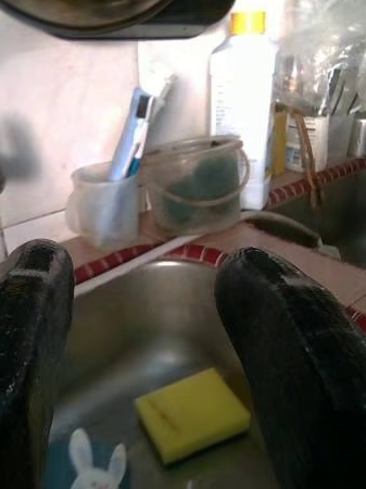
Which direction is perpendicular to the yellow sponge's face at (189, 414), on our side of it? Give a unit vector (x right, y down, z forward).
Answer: x=-0.01, y=-0.83, z=-0.56
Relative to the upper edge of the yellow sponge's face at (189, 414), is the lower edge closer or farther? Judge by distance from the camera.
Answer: closer
